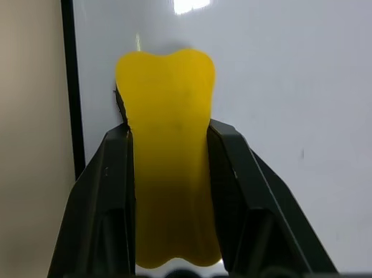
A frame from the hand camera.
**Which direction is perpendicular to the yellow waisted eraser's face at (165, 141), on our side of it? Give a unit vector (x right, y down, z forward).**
x=0.17, y=0.01, z=-0.99

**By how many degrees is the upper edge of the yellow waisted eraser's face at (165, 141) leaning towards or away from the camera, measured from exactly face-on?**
towards the camera by 1°

